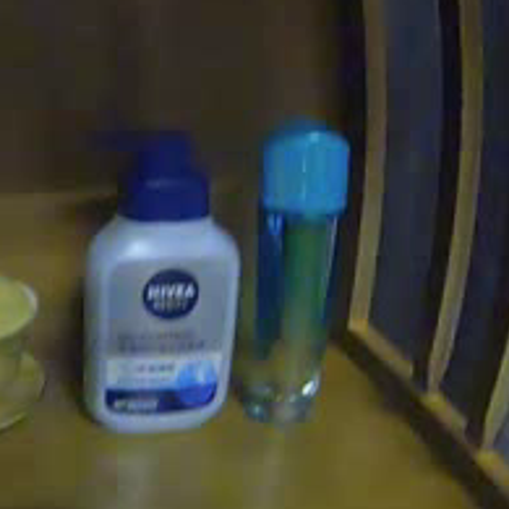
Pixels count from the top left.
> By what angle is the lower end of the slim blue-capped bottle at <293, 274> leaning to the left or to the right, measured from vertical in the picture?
Left by 7°.
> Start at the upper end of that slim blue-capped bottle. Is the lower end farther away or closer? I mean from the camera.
Farther away.
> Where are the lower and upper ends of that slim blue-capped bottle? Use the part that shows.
<269, 422> and <303, 125>
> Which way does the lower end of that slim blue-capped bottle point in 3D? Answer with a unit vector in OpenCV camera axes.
[-0.08, 0.92, 0.39]
